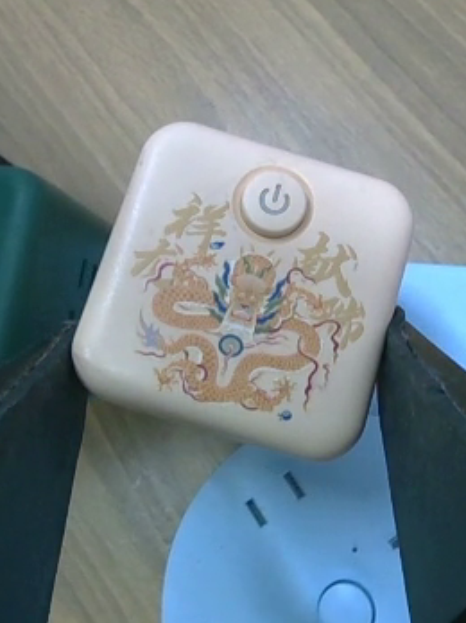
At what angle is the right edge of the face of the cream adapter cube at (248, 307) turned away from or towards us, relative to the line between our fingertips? Away from us by 2 degrees
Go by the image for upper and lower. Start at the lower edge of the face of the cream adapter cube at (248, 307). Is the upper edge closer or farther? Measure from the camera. Farther
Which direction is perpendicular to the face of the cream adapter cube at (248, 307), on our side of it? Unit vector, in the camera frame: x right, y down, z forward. [-0.01, -0.15, -0.99]
